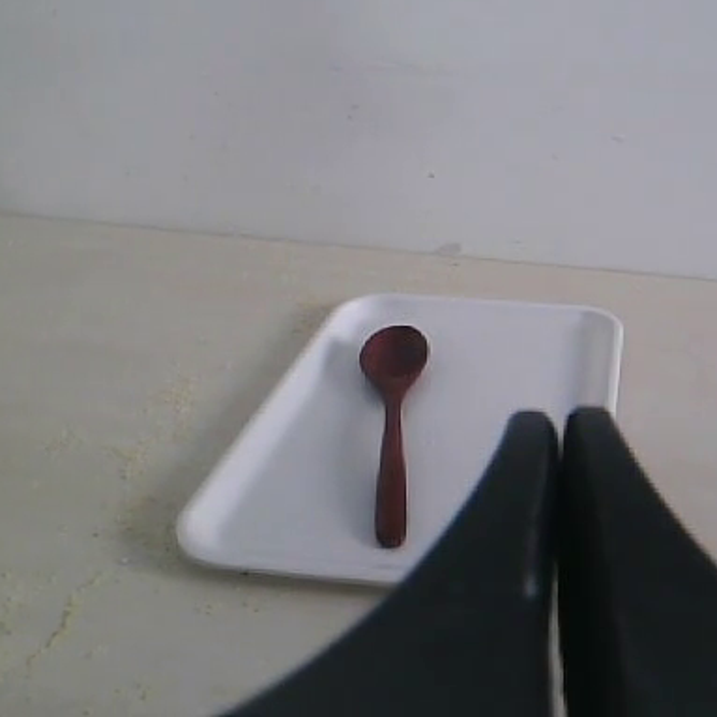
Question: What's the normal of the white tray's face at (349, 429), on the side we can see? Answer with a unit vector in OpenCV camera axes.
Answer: [-0.08, -0.86, -0.51]

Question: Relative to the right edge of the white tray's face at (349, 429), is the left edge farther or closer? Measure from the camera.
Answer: Farther

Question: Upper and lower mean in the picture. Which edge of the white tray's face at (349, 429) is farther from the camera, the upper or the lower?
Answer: The upper edge

